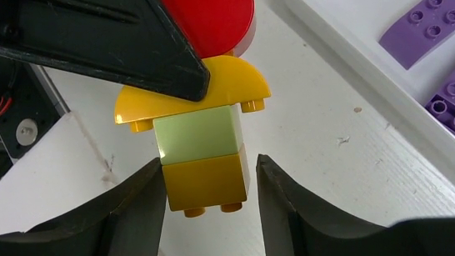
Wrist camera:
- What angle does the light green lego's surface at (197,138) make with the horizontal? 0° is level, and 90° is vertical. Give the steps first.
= Normal (right, down, forward): [-0.13, 0.14, -0.98]
Up: [-0.30, -0.14, -0.94]
Result: 19°
